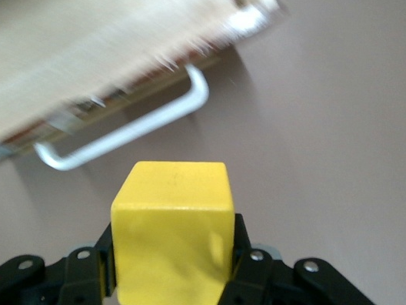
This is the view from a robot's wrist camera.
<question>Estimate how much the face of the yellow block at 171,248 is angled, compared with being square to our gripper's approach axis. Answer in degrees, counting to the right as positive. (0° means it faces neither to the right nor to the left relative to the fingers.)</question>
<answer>-2</answer>
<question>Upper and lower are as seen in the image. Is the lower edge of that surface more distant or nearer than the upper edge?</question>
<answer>More distant</answer>
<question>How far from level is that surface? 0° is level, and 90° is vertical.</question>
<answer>11 deg</answer>
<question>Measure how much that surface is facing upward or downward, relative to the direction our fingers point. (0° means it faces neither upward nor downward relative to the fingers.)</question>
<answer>Downward by 6 deg</answer>
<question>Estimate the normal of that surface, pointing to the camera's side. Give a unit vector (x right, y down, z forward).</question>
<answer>[-0.01, 0.31, -0.95]</answer>
